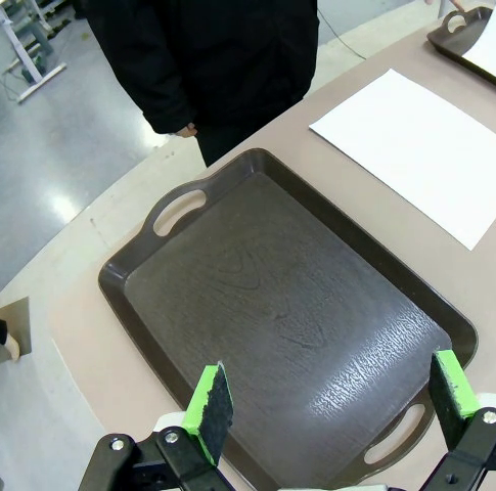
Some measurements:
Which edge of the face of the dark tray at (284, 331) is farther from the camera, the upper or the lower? Upper.
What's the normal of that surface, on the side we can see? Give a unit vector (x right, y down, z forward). (-0.20, -0.44, -0.87)
